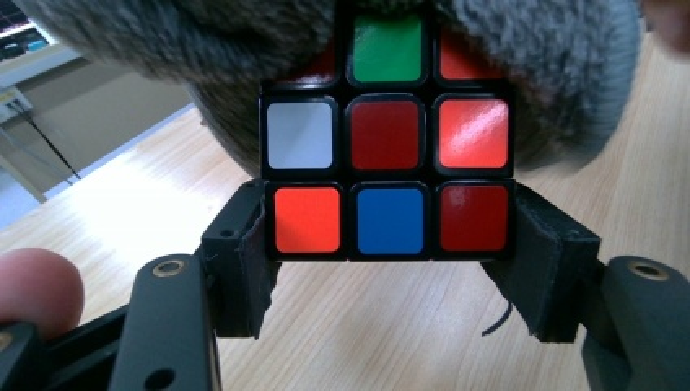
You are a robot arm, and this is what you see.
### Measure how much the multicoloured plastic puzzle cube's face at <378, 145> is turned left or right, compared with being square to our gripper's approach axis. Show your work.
Normal (right, down, forward): (-0.05, 0.15, -0.99)
Fingers: (0.00, -0.30, 0.95)
Result: 3° left

